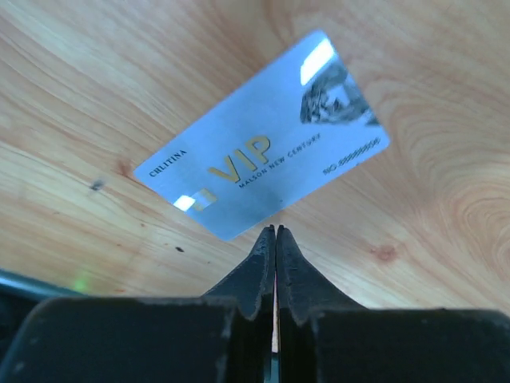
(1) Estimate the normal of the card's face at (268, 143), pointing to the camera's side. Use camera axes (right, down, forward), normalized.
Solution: (0.05, 0.64, -0.77)
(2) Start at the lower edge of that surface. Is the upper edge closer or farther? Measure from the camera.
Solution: closer
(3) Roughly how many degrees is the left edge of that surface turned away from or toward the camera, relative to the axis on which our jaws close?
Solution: 6 degrees toward the camera
